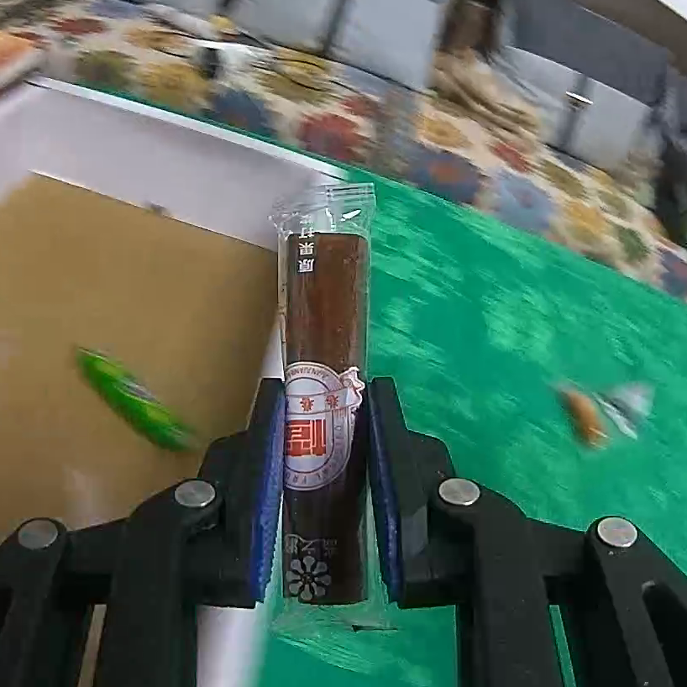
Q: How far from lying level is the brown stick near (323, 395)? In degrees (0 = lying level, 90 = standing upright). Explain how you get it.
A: Ends: upper (324, 183); lower (322, 606)
Axis, lower to upper (right, down, forward): x=0.00, y=-1.00, z=0.09
Up: x=0.34, y=-0.62, z=-0.71
Result: 33 degrees
